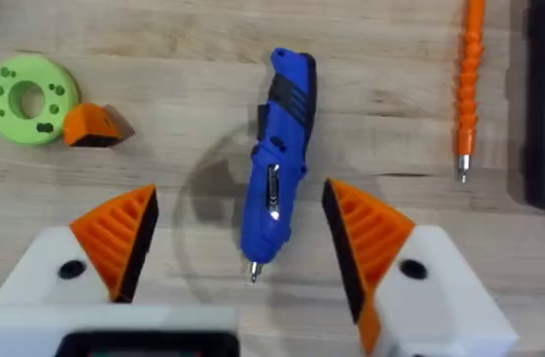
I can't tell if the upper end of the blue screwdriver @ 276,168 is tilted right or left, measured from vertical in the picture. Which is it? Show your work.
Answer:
Ends: upper 301,51; lower 251,282
Result: right
